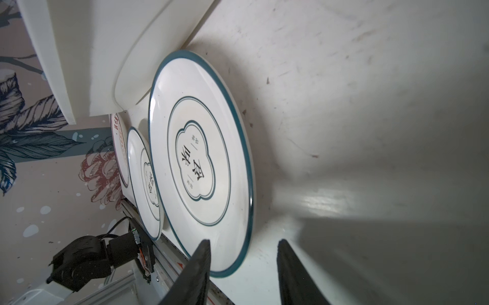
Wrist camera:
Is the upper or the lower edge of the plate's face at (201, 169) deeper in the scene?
the lower edge
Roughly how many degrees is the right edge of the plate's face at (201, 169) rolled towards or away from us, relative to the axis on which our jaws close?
towards us by 46°
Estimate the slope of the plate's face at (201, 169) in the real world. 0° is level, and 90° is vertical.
3°
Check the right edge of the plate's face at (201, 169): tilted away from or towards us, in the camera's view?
towards us
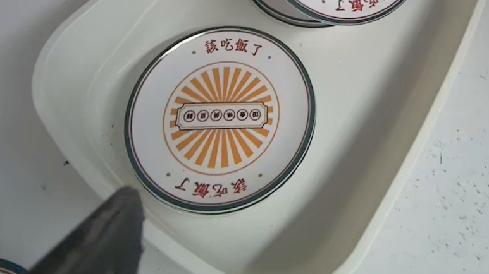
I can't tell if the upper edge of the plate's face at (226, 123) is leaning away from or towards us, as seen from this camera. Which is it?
away from us
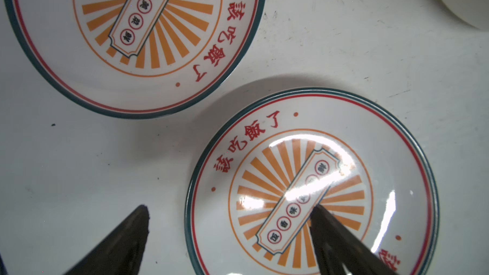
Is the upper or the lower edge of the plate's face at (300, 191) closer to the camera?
the upper edge
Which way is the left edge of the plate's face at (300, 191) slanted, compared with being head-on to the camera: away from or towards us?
towards us
